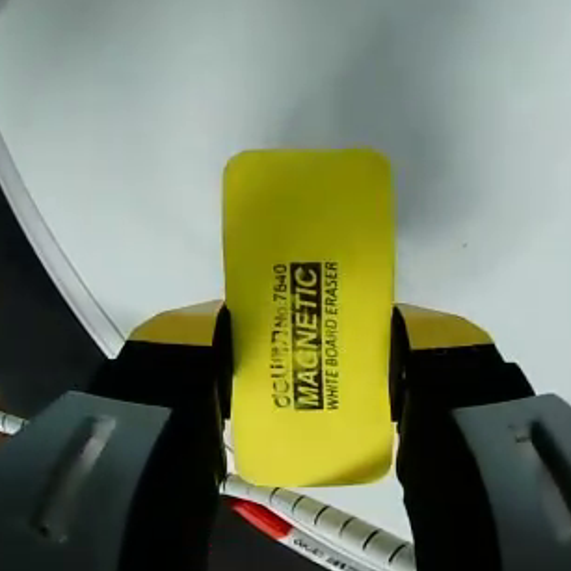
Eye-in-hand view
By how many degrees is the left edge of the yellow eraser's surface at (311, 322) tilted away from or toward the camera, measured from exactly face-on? 0°
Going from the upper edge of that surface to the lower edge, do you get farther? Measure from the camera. yes
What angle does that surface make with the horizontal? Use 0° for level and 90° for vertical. 6°
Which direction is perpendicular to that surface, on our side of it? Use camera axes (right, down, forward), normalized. (-0.07, 0.13, -0.99)
